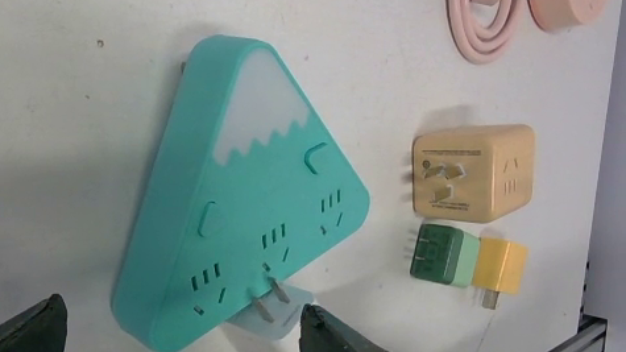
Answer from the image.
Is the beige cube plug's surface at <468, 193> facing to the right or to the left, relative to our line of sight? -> left
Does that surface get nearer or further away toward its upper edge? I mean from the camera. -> nearer
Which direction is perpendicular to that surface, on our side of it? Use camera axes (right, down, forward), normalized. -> (-0.65, 0.16, -0.75)
